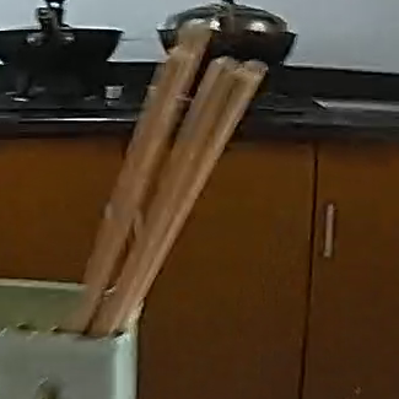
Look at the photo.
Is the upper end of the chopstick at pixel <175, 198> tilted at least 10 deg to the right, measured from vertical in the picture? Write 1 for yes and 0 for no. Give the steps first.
Ends: upper <242, 56>; lower <109, 341>
Result: 1
